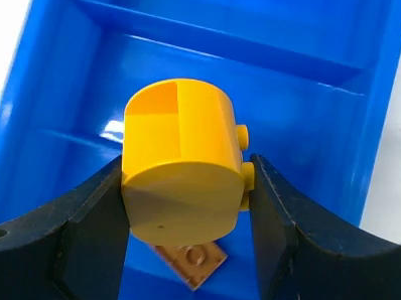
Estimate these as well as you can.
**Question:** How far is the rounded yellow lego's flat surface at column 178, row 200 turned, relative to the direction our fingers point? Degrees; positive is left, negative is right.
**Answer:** -5

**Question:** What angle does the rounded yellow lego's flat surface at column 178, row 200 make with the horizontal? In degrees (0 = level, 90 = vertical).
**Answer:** 51 degrees

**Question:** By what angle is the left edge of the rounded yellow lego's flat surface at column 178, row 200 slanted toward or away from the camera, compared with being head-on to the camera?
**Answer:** toward by 4 degrees

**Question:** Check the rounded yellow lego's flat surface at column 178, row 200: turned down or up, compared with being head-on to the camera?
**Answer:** down

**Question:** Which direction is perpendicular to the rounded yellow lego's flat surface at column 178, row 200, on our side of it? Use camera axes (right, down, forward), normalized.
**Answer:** [0.07, 0.77, -0.63]

